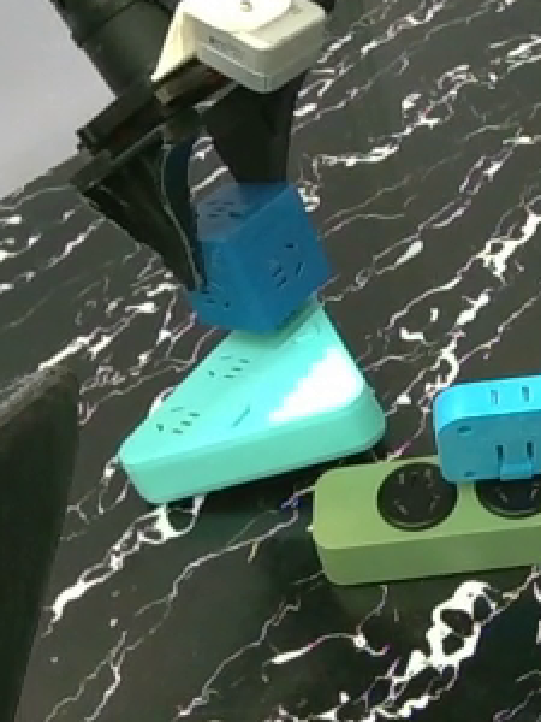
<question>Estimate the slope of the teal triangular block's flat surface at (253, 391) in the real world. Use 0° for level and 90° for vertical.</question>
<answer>10°</answer>
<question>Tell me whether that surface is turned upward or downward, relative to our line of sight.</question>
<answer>upward</answer>
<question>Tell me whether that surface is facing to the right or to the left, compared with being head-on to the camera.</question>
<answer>to the left</answer>
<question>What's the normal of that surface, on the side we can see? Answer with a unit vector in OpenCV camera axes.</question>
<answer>(-0.38, -0.74, -0.56)</answer>
